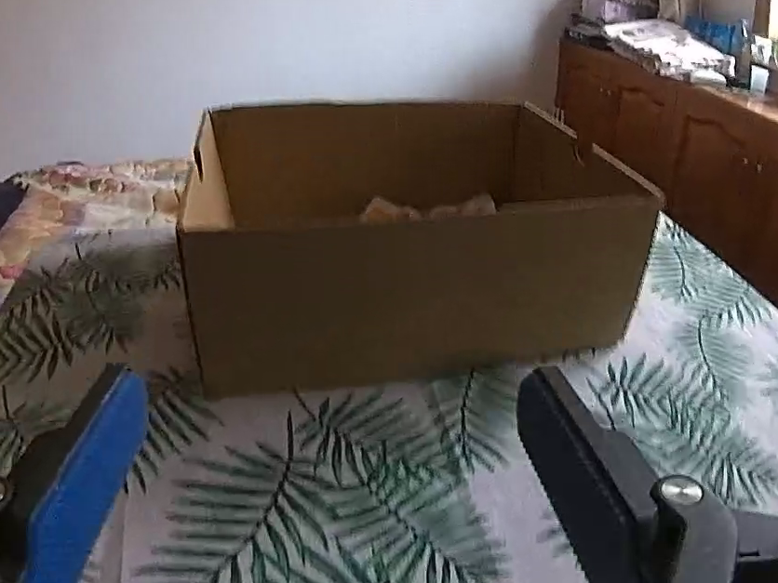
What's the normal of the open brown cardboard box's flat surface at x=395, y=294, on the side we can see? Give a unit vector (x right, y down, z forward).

x=0.23, y=0.57, z=-0.79

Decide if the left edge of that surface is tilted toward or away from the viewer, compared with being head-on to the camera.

Toward the viewer.

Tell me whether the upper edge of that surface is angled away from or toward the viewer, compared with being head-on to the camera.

Toward the viewer.

